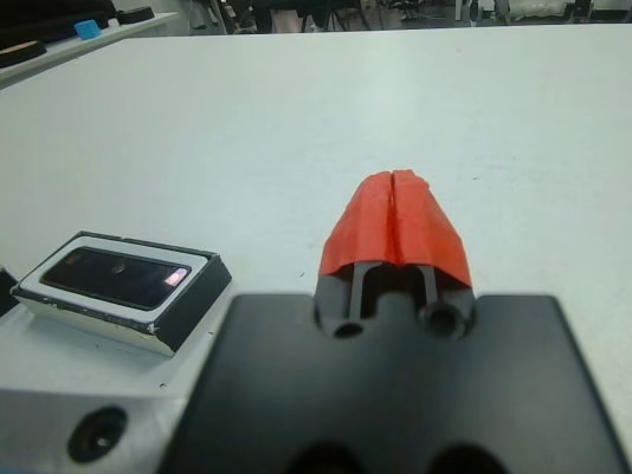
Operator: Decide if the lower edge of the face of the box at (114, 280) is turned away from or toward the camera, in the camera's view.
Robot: Toward.
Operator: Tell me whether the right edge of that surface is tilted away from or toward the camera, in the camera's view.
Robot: Toward.
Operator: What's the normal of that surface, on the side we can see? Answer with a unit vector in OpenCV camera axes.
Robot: (-0.23, -0.73, -0.64)
